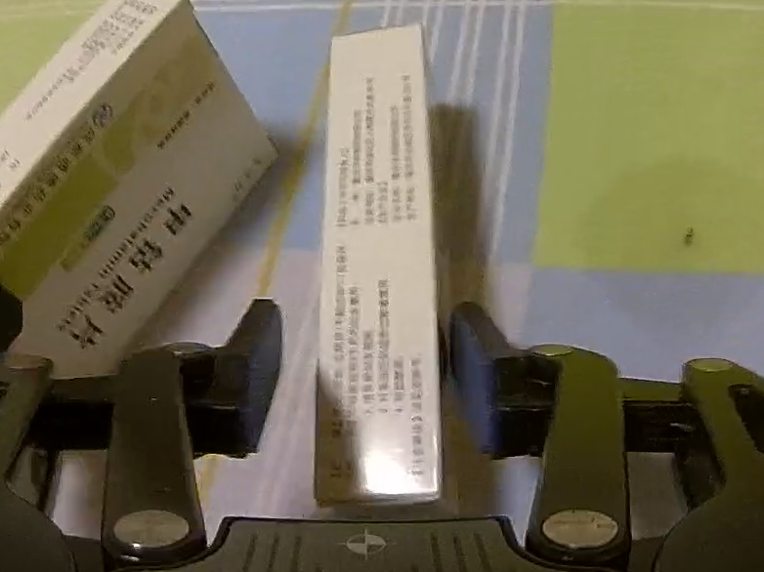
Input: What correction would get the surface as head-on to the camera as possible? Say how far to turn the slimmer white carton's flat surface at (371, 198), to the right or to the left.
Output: Turn it to the right by 11 deg
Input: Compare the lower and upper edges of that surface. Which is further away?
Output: The upper edge
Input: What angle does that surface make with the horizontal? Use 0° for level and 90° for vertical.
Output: 8 deg
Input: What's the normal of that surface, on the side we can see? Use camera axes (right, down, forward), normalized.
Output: (-0.15, -0.47, -0.87)
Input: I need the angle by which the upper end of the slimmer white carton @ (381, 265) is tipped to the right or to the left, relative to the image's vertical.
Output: To the left by 1 deg
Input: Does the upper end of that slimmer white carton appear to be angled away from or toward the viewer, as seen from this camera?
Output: Away from the viewer
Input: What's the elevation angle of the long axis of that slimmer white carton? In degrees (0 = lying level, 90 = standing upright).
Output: 8 deg
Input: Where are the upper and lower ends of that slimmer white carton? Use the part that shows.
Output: (377, 26) and (385, 503)
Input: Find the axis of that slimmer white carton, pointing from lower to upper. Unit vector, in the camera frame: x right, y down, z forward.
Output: (-0.01, -0.86, 0.51)
